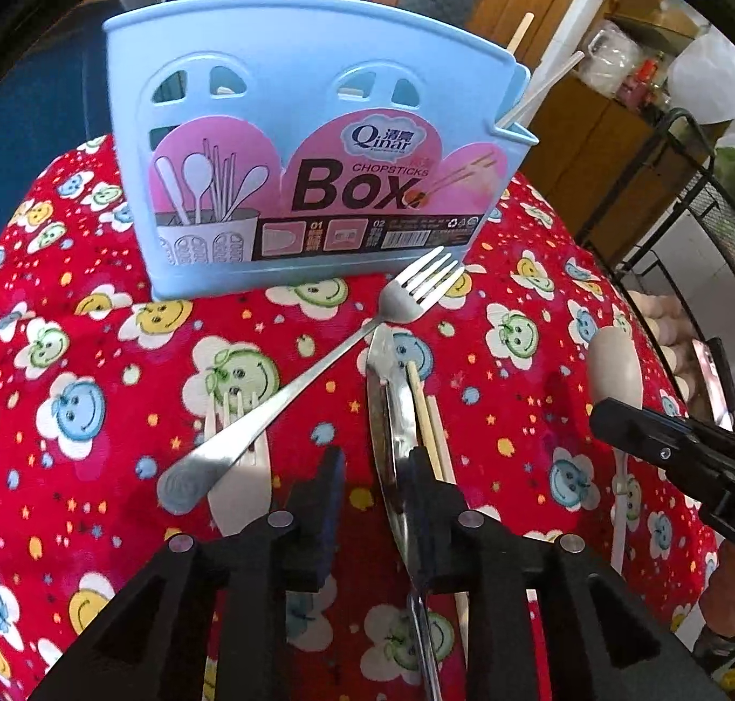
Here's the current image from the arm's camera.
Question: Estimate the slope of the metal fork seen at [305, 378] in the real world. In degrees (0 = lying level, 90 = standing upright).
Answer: 0°.

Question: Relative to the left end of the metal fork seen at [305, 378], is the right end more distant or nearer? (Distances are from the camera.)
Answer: More distant.

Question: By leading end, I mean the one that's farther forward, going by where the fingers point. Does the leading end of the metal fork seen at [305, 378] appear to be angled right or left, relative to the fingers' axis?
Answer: Right.

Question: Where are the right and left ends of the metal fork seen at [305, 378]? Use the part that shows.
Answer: [456, 258] and [162, 505]

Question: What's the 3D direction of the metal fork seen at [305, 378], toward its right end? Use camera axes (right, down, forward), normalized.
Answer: x=0.65, y=-0.56, z=0.51

